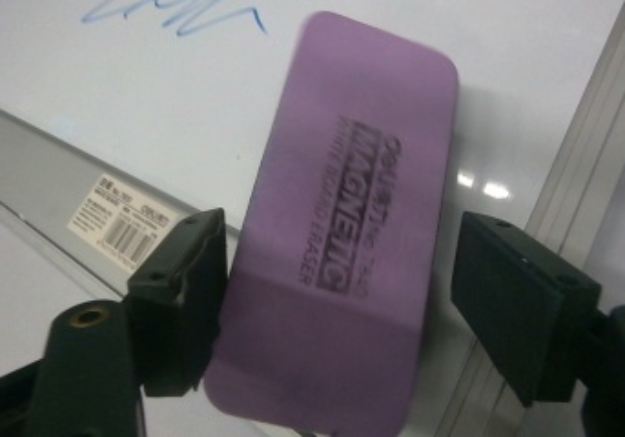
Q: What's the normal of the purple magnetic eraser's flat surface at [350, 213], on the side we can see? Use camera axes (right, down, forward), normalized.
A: x=0.10, y=-0.29, z=-0.95
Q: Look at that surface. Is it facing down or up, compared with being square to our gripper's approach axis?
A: up
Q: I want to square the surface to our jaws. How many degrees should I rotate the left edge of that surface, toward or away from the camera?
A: turn it away from the camera by 4 degrees
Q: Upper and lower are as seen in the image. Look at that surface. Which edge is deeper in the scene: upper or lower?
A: upper
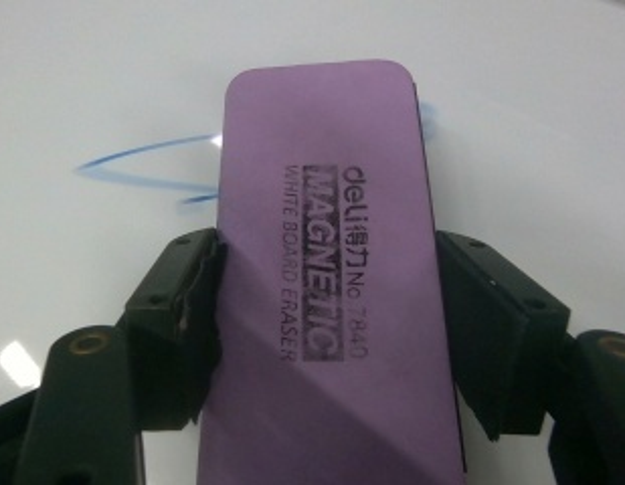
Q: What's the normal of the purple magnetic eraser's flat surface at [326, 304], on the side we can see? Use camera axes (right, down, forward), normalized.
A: x=-0.02, y=-0.29, z=-0.96
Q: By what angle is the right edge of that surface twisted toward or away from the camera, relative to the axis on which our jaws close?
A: toward by 5 degrees
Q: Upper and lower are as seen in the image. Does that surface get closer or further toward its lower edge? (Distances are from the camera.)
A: closer
